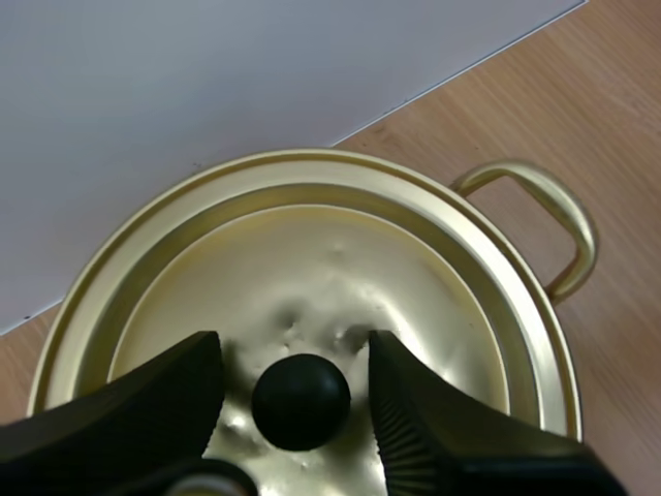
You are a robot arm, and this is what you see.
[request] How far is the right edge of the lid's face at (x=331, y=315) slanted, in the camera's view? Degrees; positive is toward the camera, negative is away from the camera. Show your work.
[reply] Normal (right, down, forward): x=0.00, y=-0.28, z=-0.96
Result: 0
